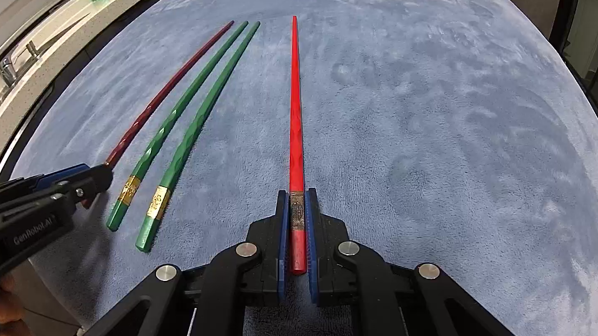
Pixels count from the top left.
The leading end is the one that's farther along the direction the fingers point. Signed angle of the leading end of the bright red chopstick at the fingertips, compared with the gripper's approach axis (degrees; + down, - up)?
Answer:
-33
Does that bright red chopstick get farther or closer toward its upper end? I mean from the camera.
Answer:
Farther.
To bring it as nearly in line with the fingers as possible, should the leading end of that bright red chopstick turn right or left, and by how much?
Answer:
Turn it right by 1 deg.
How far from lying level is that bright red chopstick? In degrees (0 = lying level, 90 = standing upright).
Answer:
2 deg.
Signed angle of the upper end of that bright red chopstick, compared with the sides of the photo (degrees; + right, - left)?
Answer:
-1
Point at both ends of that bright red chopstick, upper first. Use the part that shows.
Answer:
<294, 16> and <298, 274>
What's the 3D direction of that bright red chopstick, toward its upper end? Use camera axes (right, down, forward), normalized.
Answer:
x=-0.02, y=-0.82, z=0.58
